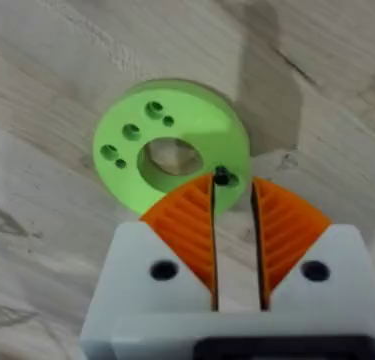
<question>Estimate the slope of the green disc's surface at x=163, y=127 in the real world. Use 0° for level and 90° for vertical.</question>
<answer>3°</answer>
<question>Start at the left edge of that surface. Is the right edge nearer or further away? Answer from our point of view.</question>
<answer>nearer</answer>
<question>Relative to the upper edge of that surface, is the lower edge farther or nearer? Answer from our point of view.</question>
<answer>farther</answer>
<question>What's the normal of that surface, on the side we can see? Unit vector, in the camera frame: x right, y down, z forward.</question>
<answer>(-0.16, 0.52, -0.84)</answer>
